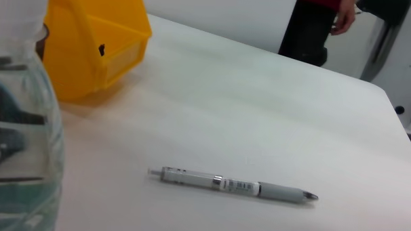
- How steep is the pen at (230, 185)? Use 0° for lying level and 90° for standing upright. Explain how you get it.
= Ends: right (318, 200); left (148, 171)
Axis, left to right (right, down, forward): x=0.96, y=0.18, z=0.20
Up: x=0.25, y=-0.86, z=-0.44
Result: 0°.
